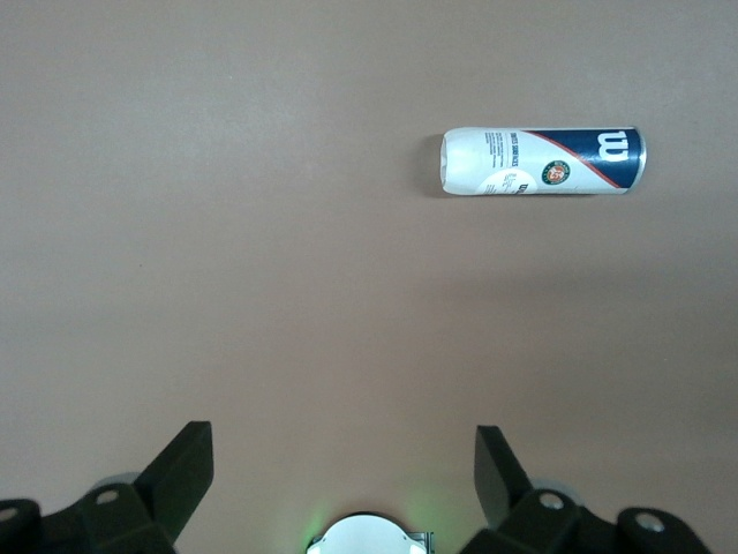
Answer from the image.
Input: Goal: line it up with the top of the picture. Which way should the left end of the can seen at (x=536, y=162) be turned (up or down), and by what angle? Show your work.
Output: Ends: left (x=440, y=161); right (x=644, y=162)
Result: 0 degrees
